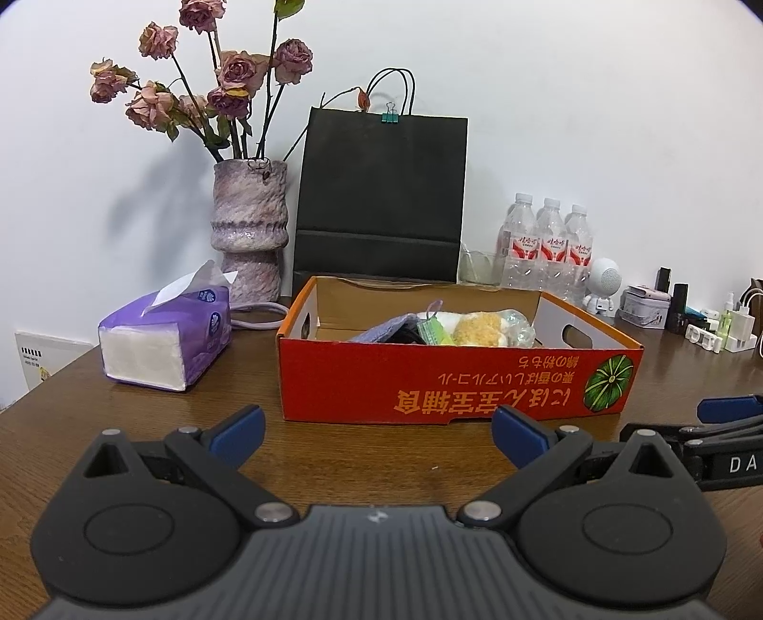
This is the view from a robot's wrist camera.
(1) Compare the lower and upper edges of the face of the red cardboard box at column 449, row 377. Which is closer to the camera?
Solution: the upper edge
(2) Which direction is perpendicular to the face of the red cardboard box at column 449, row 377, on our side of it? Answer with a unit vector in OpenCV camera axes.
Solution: (0.06, 0.34, -0.94)
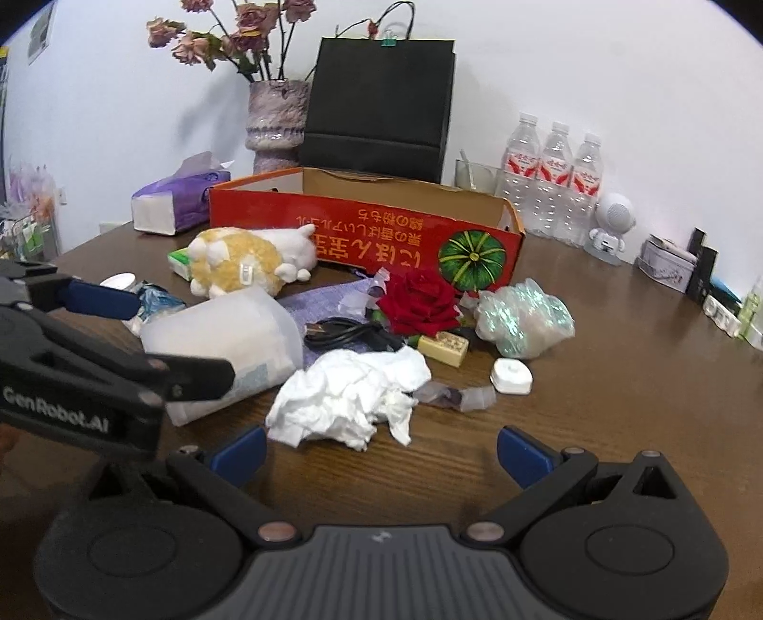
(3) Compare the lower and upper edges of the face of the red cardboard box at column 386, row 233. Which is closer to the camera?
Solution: the upper edge
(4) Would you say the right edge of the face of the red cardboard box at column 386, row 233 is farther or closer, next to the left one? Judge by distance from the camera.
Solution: closer
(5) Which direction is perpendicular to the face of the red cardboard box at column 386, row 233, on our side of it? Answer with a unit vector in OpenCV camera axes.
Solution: (-0.25, 0.48, -0.84)
